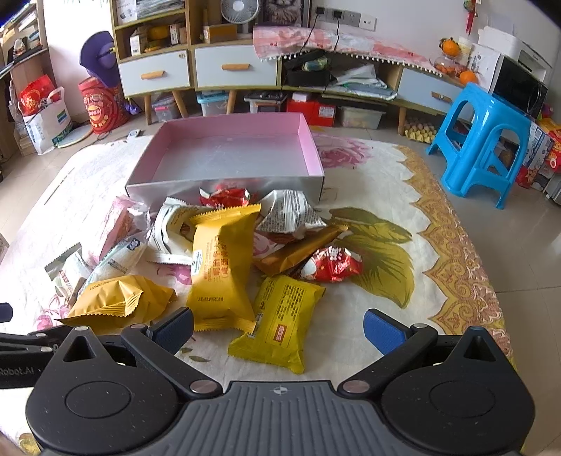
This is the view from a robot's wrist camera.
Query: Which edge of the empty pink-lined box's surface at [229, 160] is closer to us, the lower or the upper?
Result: Lower
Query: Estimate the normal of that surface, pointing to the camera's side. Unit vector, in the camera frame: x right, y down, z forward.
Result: [0.05, -0.65, -0.75]
